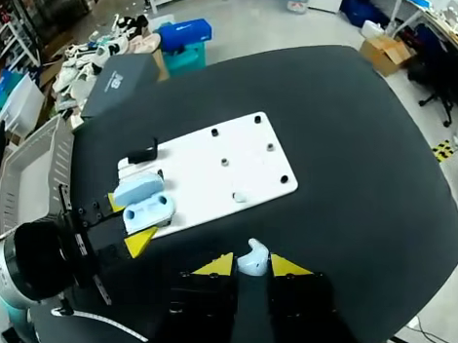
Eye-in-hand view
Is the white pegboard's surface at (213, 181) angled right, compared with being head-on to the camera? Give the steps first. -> Normal (right, down, forward): (-0.09, -0.35, -0.93)
Result: No
